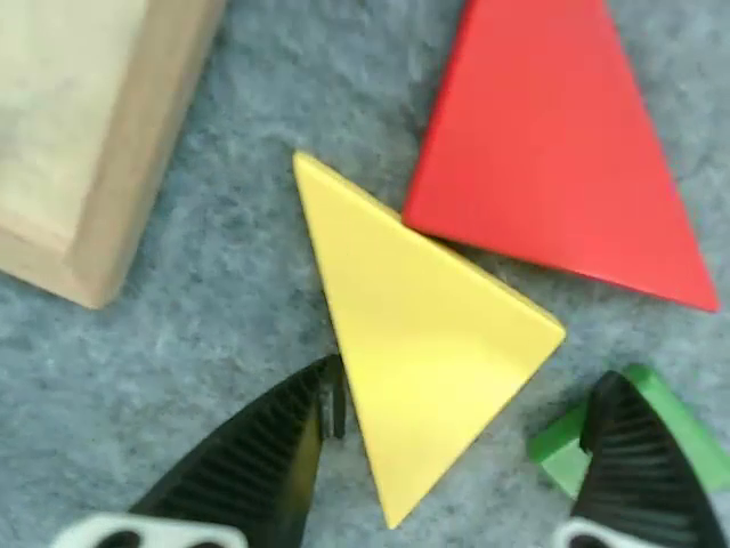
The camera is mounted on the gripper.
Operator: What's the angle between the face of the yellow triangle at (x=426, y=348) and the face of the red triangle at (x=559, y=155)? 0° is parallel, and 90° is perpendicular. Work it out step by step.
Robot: Normal (right, down, forward): (-0.08, 0.31, -0.95)
Other normal: (-0.04, 0.33, -0.94)
Result: 2°
